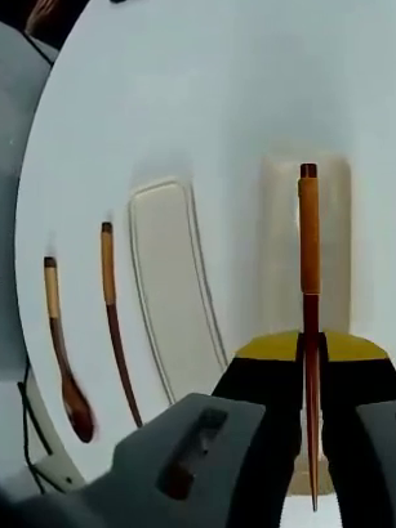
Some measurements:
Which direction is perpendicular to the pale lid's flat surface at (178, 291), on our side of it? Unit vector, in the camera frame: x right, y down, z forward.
x=-0.39, y=0.00, z=-0.92
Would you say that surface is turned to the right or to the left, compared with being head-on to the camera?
Left
